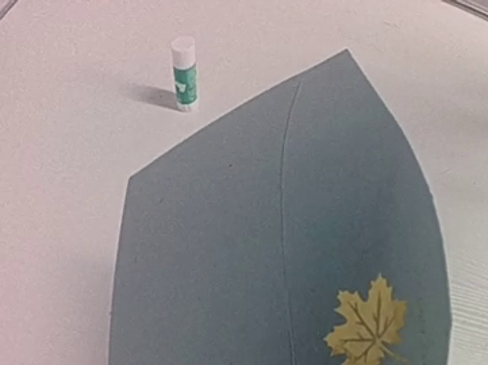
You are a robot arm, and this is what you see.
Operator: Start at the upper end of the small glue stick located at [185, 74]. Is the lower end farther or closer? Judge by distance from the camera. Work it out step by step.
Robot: Ends: lower [188, 111]; upper [182, 36]
Axis, upper to lower (right, down, forward): x=-0.01, y=0.51, z=0.86
Result: farther
